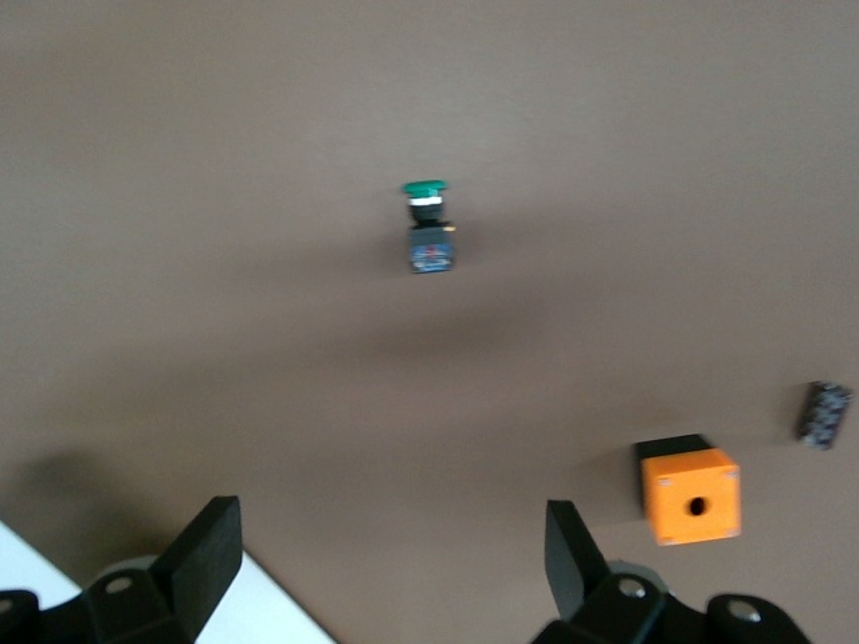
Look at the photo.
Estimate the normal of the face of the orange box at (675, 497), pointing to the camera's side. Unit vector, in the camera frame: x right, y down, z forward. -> (-0.04, 0.25, -0.97)
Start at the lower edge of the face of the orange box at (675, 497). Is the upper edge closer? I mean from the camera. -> Yes.
